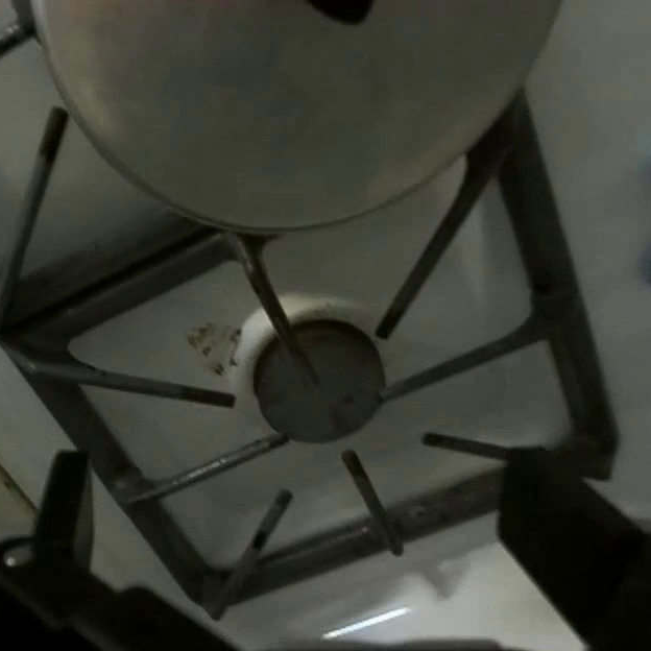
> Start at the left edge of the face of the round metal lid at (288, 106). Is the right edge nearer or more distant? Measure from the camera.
More distant.
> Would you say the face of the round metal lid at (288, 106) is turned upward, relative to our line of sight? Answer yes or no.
No.
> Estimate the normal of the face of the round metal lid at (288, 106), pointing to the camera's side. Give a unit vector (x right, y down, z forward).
[0.25, 0.47, -0.84]
